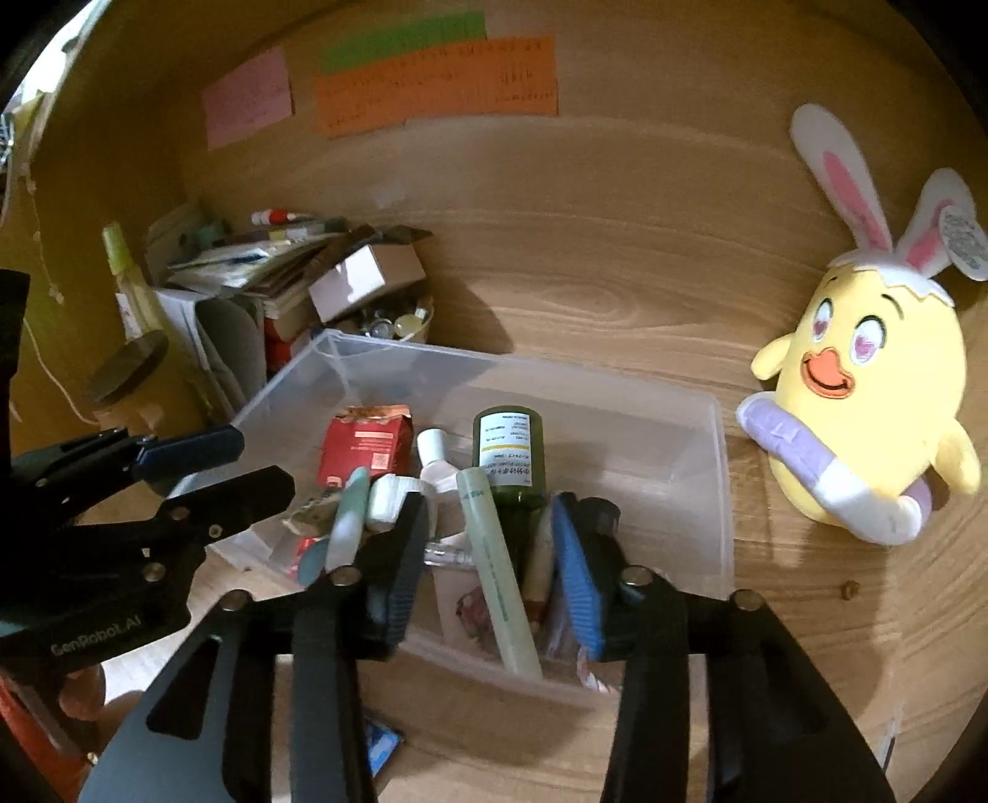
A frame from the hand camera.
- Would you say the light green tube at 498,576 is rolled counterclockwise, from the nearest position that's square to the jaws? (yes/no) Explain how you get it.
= Ends: upper 468,468; lower 529,682
Axis, lower to upper (right, down, forward): [-0.27, -0.83, 0.49]
Fingers: [-0.02, -0.24, 0.97]
Result: yes
